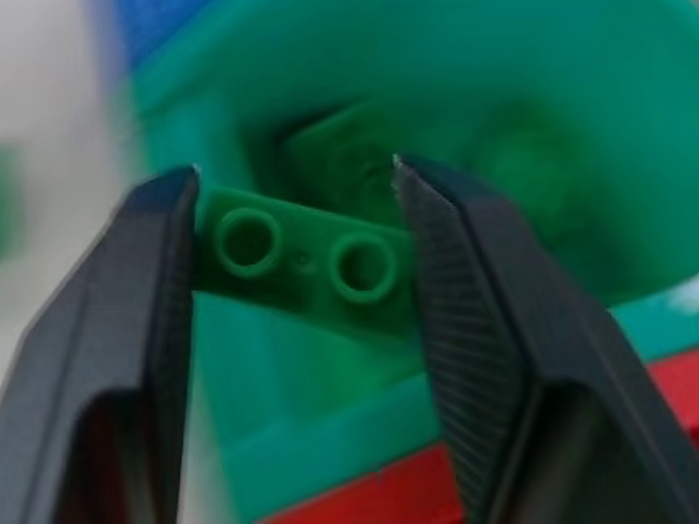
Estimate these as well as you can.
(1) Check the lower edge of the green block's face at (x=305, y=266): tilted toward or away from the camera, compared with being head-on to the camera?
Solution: away
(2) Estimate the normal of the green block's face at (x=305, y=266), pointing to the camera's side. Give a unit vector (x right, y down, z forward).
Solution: x=0.04, y=0.18, z=-0.98
